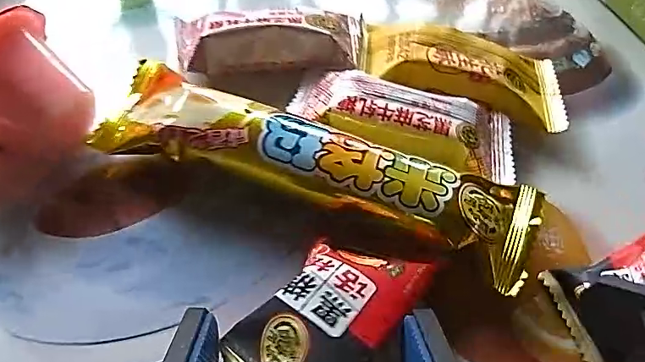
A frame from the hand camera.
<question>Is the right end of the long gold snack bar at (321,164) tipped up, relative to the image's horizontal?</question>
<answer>Nope.</answer>
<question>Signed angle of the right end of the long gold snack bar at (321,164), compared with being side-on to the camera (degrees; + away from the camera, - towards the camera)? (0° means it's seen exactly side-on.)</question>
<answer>-10</answer>
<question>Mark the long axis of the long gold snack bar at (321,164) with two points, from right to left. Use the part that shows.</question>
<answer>(538,240) and (103,92)</answer>
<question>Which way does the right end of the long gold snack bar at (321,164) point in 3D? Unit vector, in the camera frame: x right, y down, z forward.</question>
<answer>x=0.94, y=0.32, z=-0.13</answer>
